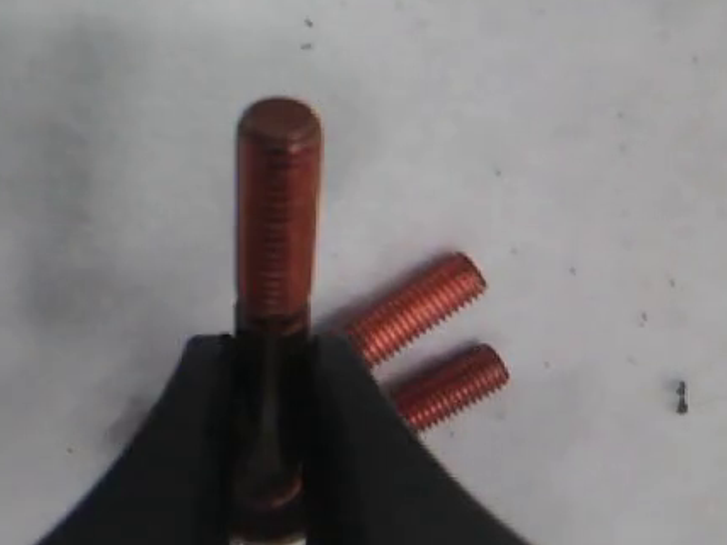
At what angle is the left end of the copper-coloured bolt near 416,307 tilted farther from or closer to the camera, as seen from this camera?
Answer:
0°
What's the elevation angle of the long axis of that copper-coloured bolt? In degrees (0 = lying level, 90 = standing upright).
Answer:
6°
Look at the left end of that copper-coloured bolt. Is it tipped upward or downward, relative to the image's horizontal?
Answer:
down
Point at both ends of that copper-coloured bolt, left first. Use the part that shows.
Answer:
358,350 and 474,264
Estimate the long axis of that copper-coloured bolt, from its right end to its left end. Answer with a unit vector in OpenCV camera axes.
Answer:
x=-0.80, y=0.60, z=0.03
